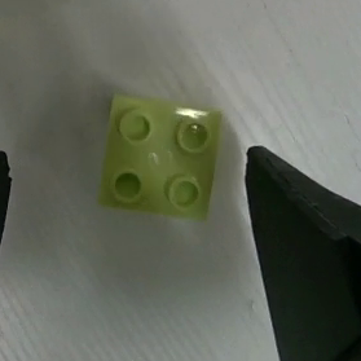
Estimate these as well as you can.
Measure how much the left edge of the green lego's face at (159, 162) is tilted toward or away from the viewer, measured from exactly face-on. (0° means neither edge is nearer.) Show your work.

Normal (right, down, forward): x=0.11, y=0.19, z=-0.98
Result: 4° toward.

